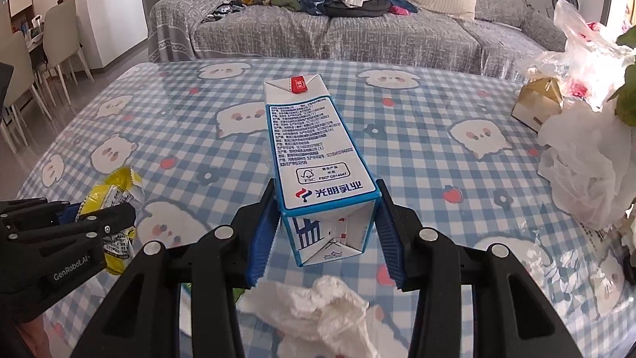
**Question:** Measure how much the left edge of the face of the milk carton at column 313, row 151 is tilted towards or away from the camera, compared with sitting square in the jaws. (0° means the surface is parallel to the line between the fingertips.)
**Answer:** 1° away

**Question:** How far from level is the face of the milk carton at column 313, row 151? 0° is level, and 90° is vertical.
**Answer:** 2°

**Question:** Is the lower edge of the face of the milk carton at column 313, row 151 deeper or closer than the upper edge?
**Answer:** closer

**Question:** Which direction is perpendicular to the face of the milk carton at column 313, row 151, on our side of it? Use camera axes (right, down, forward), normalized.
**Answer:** (-0.05, -0.62, -0.79)

